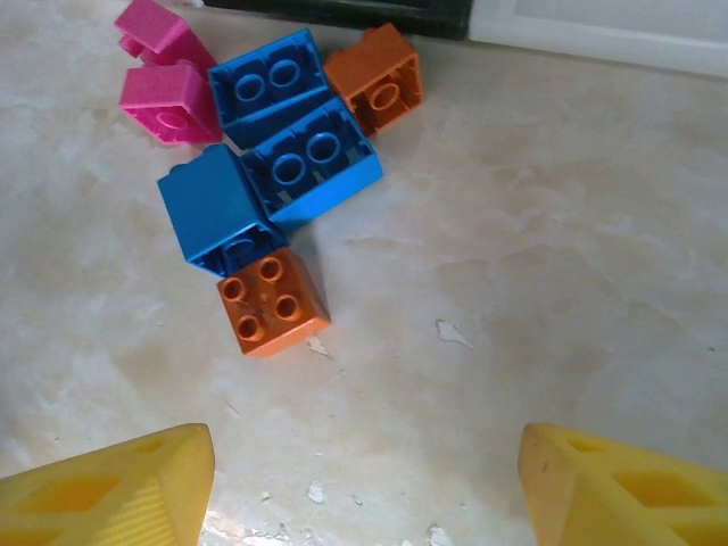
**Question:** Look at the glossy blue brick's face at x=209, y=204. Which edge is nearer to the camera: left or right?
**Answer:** right

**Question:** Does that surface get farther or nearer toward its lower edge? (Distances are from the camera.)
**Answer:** nearer

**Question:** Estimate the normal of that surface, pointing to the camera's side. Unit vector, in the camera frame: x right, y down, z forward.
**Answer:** [-0.22, -0.23, -0.95]

